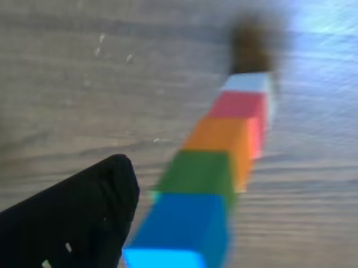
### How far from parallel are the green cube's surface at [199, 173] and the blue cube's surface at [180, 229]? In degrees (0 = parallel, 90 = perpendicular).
3 degrees

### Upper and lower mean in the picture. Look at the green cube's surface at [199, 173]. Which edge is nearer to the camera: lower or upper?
lower

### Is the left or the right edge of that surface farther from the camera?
left

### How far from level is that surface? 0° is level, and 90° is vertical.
88 degrees

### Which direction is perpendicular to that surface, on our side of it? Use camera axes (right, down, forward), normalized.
x=-0.23, y=-0.80, z=-0.55

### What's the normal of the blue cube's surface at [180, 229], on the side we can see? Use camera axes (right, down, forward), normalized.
x=-0.20, y=-0.82, z=-0.53

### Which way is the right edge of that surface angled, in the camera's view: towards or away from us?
towards

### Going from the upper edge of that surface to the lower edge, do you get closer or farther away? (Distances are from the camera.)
closer

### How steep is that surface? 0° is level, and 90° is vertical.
90 degrees

